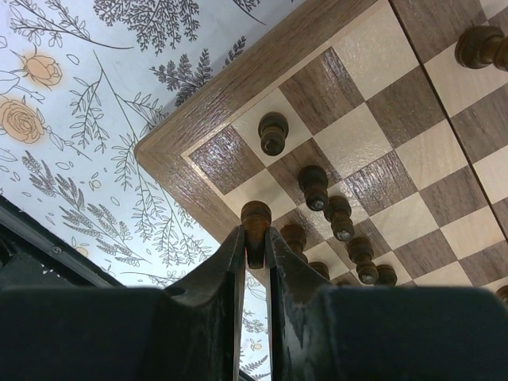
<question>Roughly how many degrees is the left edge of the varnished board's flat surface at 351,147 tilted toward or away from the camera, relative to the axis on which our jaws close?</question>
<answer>3° away from the camera</answer>
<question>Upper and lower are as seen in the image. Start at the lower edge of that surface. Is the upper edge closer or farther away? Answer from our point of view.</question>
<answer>closer</answer>
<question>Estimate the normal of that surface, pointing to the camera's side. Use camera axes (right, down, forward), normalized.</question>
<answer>x=-0.07, y=0.49, z=-0.87</answer>
